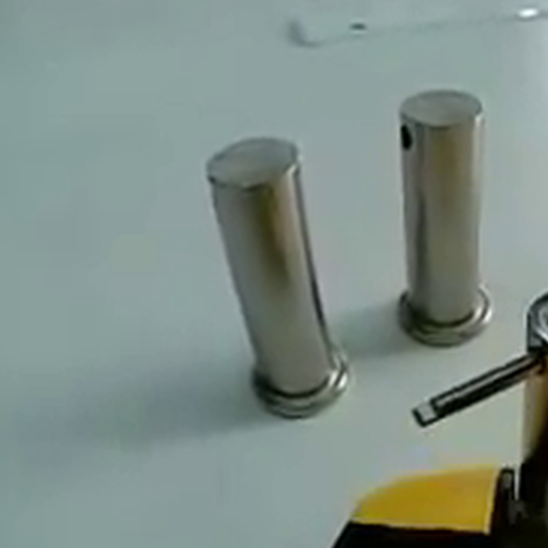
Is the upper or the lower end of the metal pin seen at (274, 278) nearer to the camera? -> upper
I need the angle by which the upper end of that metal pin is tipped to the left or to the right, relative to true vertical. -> 2° left
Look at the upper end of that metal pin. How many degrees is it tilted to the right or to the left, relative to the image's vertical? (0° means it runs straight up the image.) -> 14° left
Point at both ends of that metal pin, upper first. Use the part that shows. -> (244, 140) and (314, 413)
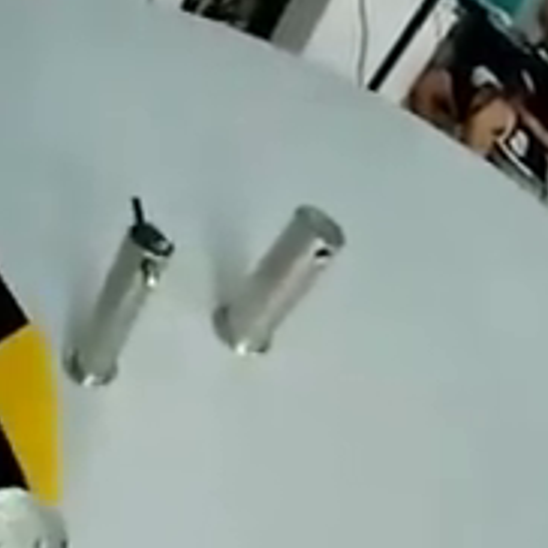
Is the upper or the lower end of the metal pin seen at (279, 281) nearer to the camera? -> upper
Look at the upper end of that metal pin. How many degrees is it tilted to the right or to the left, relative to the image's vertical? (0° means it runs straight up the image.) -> 39° right
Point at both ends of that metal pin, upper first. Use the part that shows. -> (329, 218) and (228, 344)
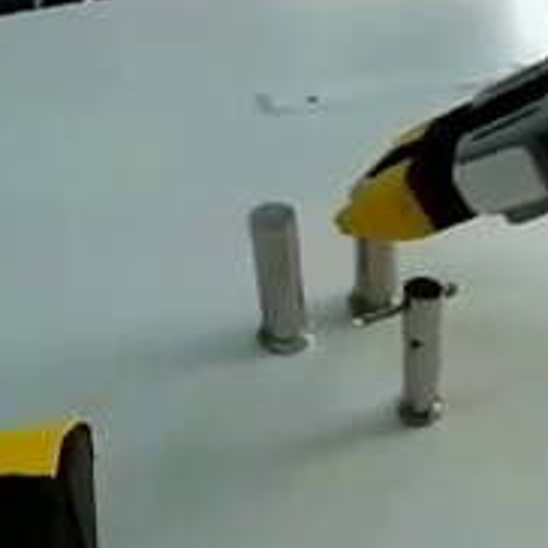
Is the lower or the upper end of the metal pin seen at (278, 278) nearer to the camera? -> upper
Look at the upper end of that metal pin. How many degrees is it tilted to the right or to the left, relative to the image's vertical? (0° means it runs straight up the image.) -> 7° left
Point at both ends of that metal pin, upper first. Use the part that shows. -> (270, 202) and (289, 353)
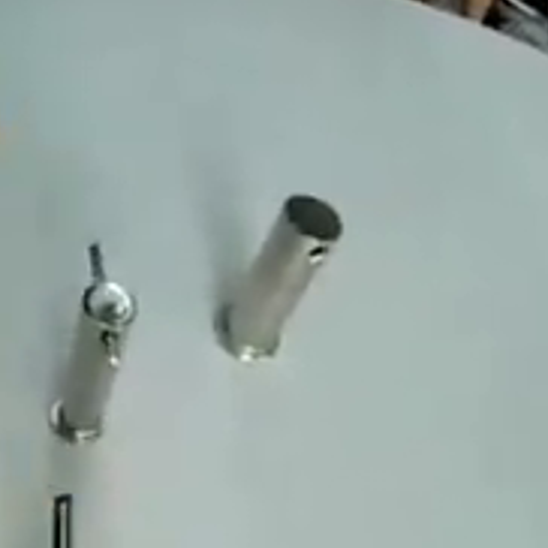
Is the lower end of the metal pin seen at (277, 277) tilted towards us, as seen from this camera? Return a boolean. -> false
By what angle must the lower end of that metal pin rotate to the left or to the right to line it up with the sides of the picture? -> turn it 31° right
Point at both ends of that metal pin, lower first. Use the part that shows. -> (230, 354) and (322, 200)
